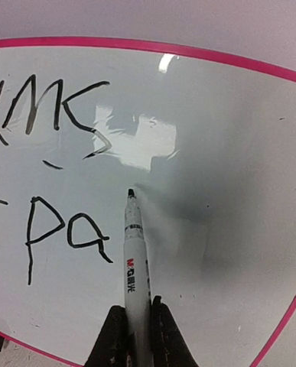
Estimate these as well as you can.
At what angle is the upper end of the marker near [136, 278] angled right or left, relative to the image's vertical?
Left by 3 degrees
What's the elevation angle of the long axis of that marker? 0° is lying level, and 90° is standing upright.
14 degrees
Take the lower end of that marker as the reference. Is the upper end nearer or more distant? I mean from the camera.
More distant
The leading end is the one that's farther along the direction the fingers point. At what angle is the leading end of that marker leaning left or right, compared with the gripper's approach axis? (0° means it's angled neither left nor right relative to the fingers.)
Left by 2 degrees
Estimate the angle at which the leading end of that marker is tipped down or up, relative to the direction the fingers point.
Up by 13 degrees
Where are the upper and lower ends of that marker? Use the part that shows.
[132, 189] and [141, 366]
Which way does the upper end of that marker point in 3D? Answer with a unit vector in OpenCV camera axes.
x=-0.07, y=-0.64, z=0.77
